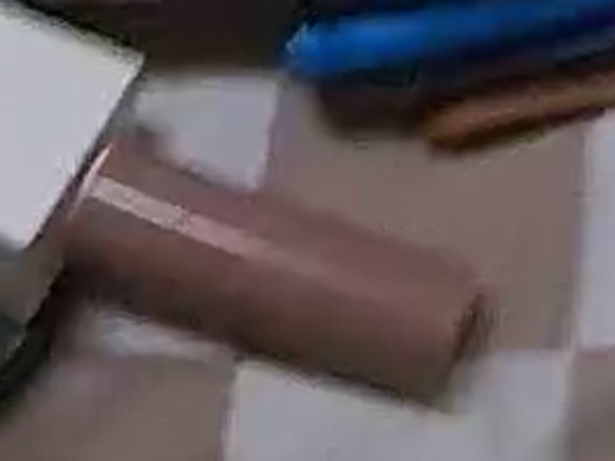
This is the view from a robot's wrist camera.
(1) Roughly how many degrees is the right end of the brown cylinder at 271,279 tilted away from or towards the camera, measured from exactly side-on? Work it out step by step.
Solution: Ends: right 471,343; left 75,203
Axis, left to right (right, down, forward): (0.94, 0.35, -0.06)
Result: Towards by 4°
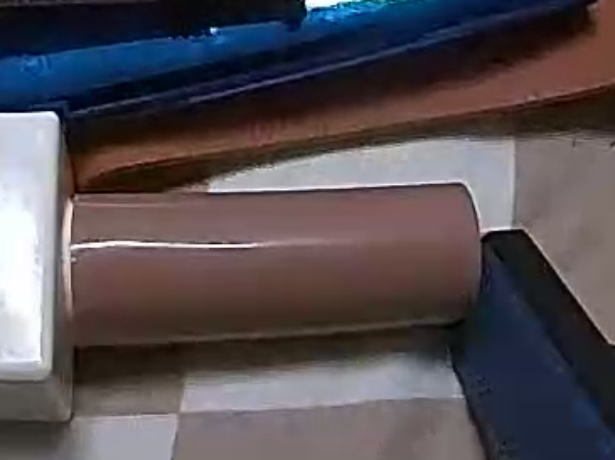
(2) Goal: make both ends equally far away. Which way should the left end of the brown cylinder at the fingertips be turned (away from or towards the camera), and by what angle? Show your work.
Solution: Ends: left 68,269; right 482,256
Axis, right to left (right, down, forward): (-0.98, 0.02, -0.18)
Result: Turn it away from the camera by 9°
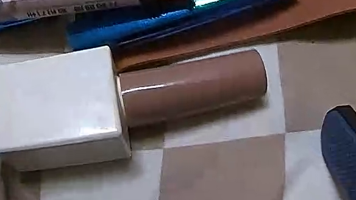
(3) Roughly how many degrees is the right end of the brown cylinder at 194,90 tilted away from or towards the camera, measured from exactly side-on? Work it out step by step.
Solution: Ends: right 266,72; left 121,105
Axis, left to right (right, down, forward): (0.97, -0.22, 0.05)
Result: Away by 6°
